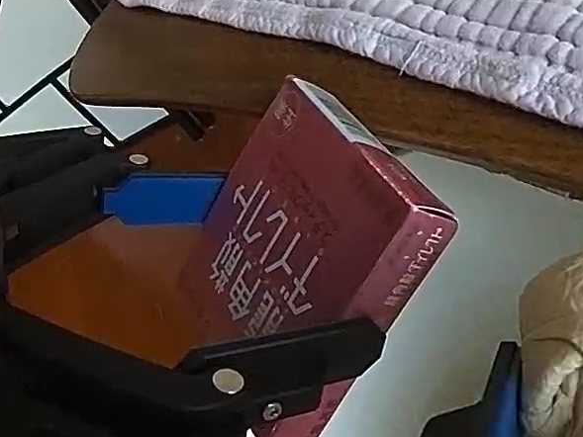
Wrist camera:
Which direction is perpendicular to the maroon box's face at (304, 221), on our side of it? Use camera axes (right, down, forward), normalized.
(-0.72, -0.24, -0.65)
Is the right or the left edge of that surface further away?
Left.
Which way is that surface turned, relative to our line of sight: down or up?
Up.
